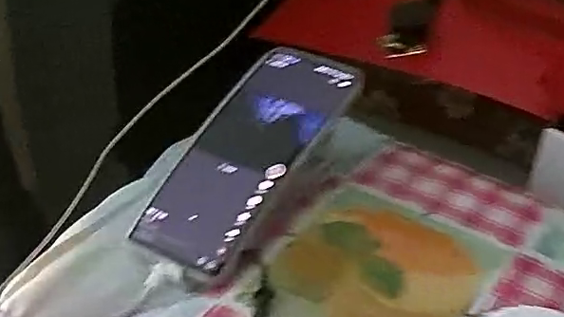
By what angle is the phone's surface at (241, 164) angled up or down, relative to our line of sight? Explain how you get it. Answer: Normal (right, down, forward): [-0.18, -0.58, -0.80]
Result: 36° up
